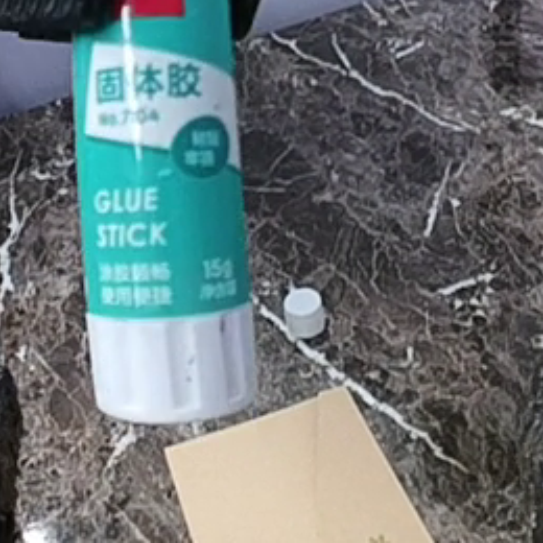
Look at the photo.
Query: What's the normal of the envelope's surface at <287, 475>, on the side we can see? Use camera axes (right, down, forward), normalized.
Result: [-0.13, -0.69, -0.71]
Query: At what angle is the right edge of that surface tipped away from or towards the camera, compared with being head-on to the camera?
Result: 8° towards the camera
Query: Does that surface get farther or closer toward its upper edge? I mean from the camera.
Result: farther
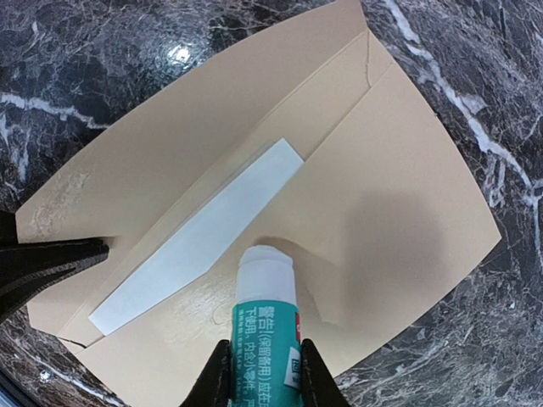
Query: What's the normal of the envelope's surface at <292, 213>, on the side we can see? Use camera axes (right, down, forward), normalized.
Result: [-0.02, 0.20, -0.98]
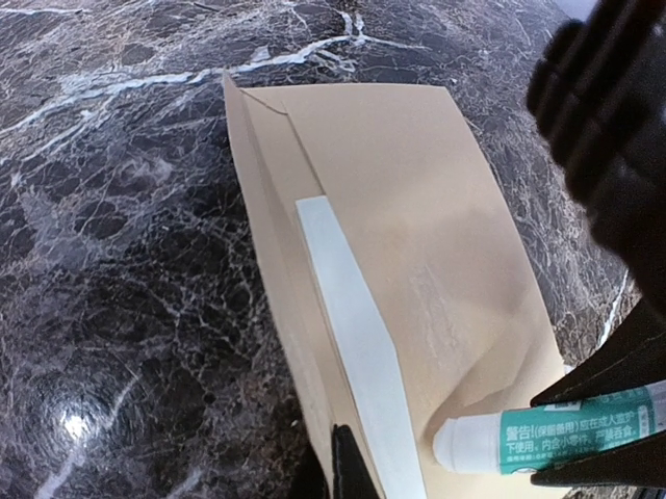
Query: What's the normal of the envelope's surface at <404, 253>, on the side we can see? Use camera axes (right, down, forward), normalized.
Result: [0.29, -0.32, -0.90]
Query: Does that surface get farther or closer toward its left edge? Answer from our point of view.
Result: closer
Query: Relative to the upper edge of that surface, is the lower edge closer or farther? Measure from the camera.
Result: closer
